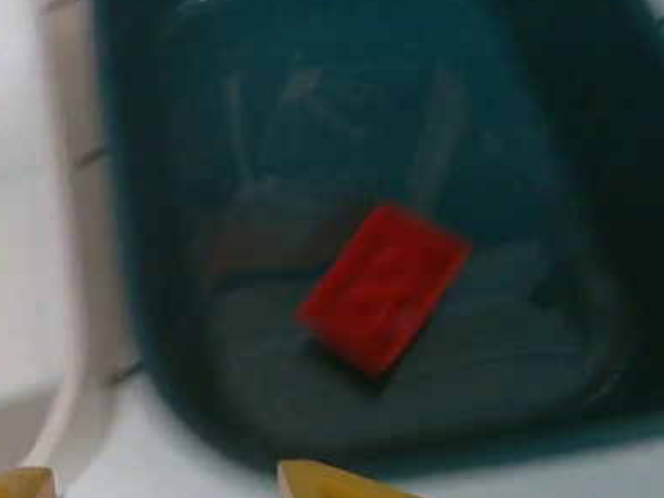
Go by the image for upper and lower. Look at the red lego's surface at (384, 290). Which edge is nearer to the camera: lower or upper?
the lower edge

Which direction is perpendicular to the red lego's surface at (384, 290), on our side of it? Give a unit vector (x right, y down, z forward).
[0.04, -0.35, -0.94]

